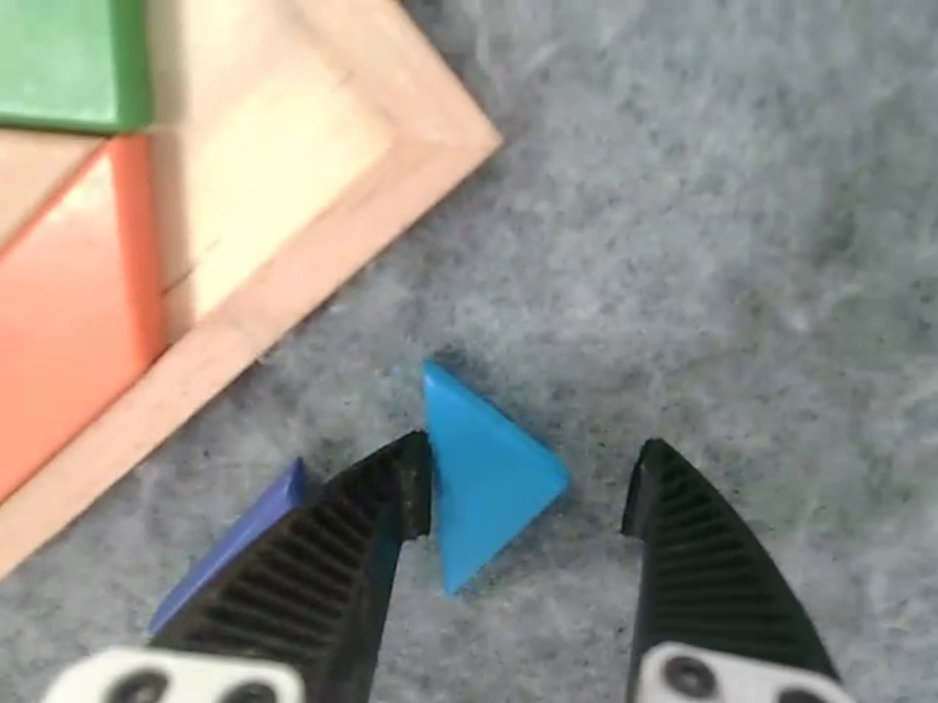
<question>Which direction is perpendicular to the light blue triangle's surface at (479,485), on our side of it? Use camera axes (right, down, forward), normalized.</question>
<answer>x=-0.02, y=0.38, z=-0.93</answer>
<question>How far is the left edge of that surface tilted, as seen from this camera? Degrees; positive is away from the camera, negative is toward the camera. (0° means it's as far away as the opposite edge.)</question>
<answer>0</answer>
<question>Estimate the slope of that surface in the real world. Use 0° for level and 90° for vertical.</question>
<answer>4°</answer>
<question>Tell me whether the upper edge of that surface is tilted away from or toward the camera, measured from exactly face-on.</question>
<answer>toward the camera</answer>
